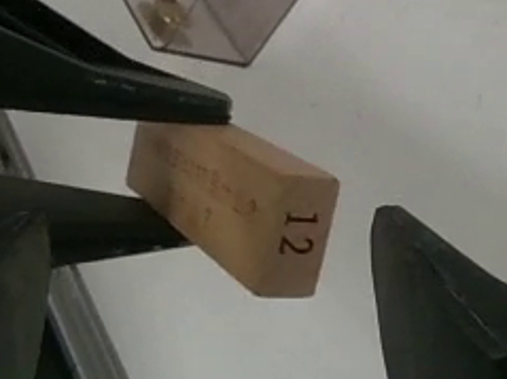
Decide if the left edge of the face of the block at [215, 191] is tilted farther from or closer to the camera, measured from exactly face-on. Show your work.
Normal (right, down, forward): (-0.85, -0.09, -0.53)
Result: farther
